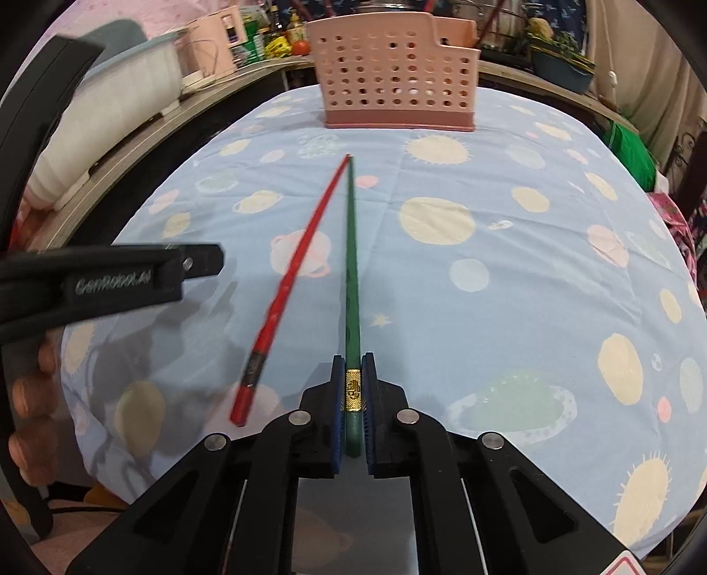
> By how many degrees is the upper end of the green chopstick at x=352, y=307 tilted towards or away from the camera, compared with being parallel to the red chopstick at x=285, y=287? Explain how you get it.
Ends: upper x=350, y=156; lower x=355, y=457
Axis, lower to upper (right, down, forward): (-0.01, -0.78, 0.62)
Other ends: upper x=348, y=154; lower x=235, y=425
Other axis, lower to upper: (0.21, -0.80, 0.55)
Result: 5° away from the camera.
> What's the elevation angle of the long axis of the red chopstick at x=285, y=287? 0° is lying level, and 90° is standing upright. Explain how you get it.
Ends: upper x=348, y=154; lower x=235, y=425
Axis, lower to upper (right, down, forward): (0.21, -0.80, 0.55)
Up: (-0.12, -0.57, -0.81)
Result: 1°.
